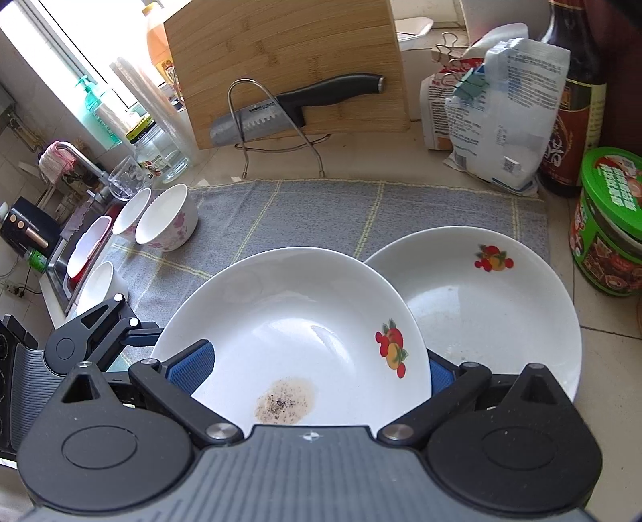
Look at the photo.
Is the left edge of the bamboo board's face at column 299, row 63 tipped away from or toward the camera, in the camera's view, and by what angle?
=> away by 34 degrees
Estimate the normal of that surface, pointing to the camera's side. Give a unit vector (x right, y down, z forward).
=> (-0.51, 0.52, -0.68)
